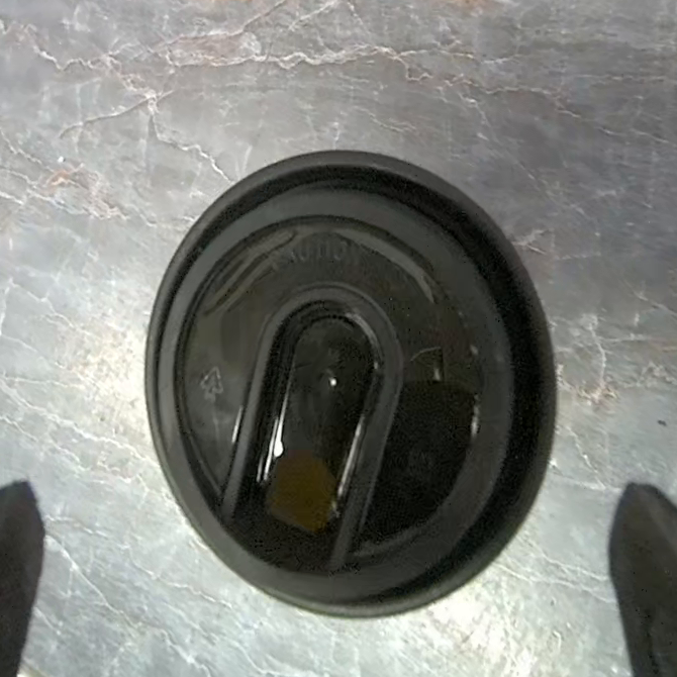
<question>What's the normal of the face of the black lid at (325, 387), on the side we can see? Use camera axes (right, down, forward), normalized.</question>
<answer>(-0.21, 0.06, -0.98)</answer>
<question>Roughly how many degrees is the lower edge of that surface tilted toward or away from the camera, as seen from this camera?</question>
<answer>Away from the camera by 7°</answer>
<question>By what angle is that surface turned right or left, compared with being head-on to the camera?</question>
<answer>Left by 13°</answer>
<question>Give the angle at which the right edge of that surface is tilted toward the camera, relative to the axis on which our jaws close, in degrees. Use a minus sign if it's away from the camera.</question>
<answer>14</answer>
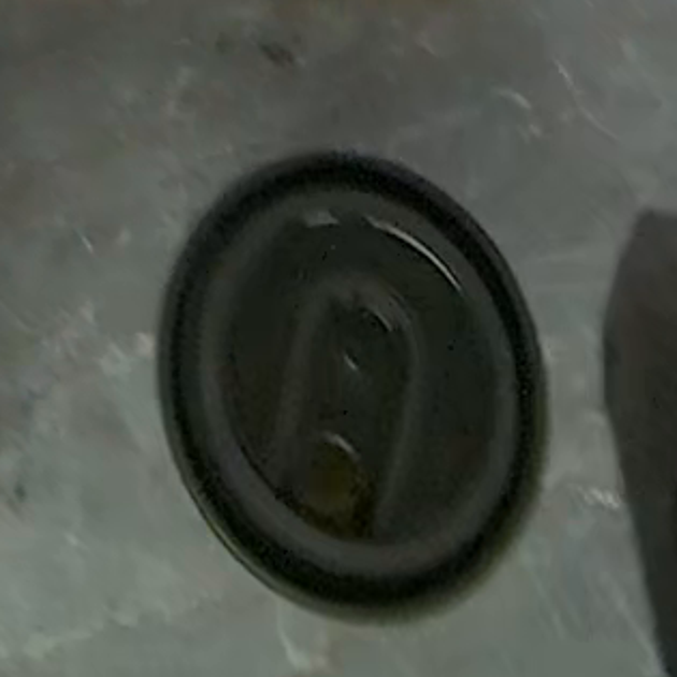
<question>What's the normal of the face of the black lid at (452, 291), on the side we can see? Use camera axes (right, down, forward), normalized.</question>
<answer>(0.08, -0.05, -1.00)</answer>
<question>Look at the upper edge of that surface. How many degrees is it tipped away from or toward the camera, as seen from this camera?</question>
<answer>Away from the camera by 5°</answer>
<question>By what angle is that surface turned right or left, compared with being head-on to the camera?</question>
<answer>Right by 8°</answer>
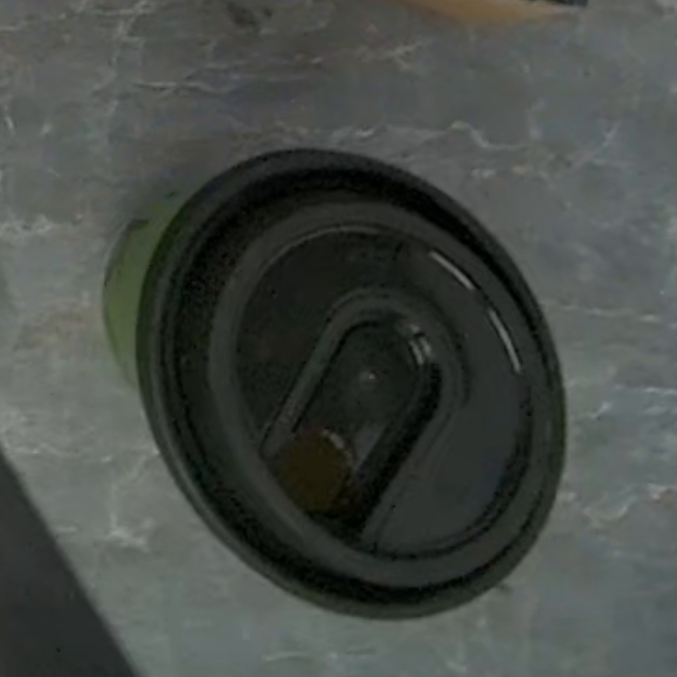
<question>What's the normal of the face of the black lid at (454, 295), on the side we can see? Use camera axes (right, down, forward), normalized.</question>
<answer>(0.37, 0.07, -0.93)</answer>
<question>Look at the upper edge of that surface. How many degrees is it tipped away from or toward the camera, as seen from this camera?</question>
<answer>Toward the camera by 2°</answer>
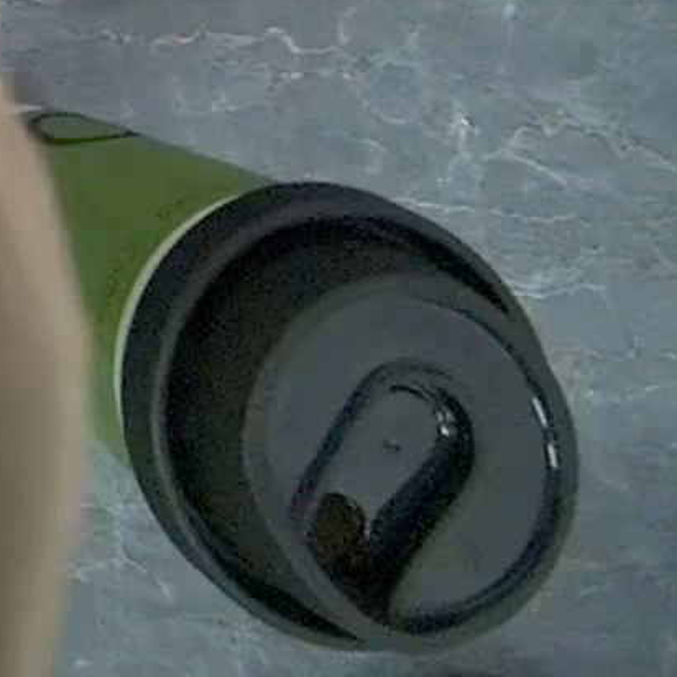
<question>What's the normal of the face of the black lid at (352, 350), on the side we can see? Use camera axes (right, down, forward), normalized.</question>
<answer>(0.65, 0.32, -0.69)</answer>
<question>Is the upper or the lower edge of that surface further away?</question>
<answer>The lower edge</answer>
